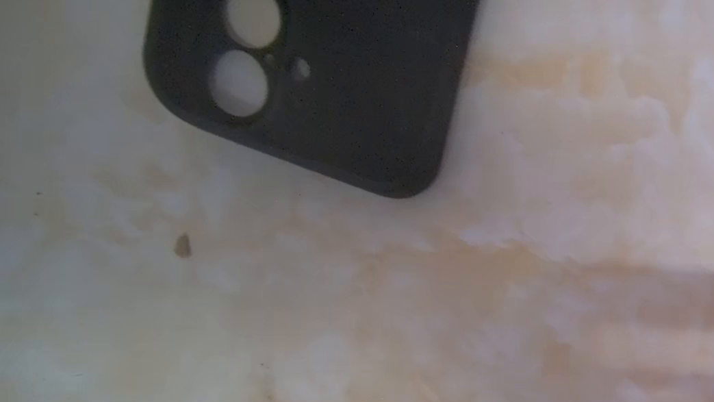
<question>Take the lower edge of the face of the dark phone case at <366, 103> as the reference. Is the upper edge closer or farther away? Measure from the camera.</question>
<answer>Farther away.</answer>
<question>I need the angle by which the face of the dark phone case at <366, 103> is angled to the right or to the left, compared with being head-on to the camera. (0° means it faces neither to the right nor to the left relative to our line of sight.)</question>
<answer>32° left.</answer>
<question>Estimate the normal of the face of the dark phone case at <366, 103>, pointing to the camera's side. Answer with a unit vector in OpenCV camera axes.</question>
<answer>[-0.53, -0.18, -0.82]</answer>
